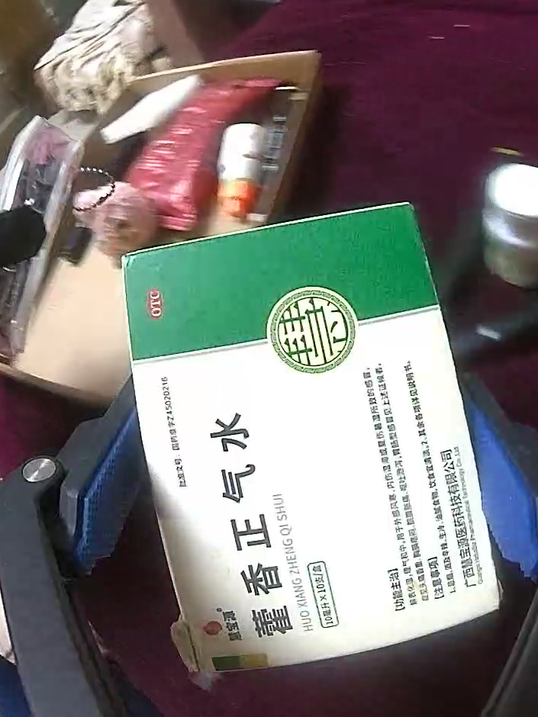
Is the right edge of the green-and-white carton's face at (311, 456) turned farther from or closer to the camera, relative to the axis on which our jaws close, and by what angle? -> 2 deg farther
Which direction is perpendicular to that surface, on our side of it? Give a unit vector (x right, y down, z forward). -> [-0.04, -0.12, -0.99]
